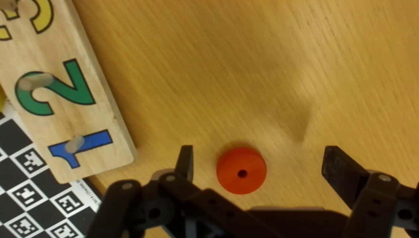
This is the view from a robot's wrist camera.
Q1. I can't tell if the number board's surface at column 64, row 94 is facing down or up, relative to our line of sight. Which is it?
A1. Down

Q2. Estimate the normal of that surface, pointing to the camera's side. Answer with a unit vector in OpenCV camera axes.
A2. [0.09, 0.29, -0.95]

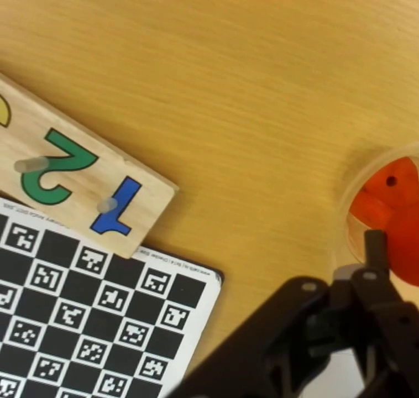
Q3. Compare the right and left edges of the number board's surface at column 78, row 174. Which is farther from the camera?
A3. The left edge

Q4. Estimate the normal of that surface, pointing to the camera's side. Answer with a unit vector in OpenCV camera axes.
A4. [-0.16, 0.19, -0.97]

